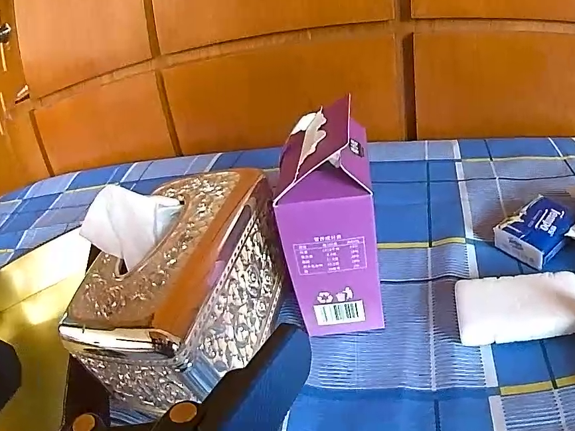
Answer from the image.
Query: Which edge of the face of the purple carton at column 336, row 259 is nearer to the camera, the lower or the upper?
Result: upper
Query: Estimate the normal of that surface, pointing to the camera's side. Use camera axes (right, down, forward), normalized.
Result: [-0.08, 0.55, -0.83]
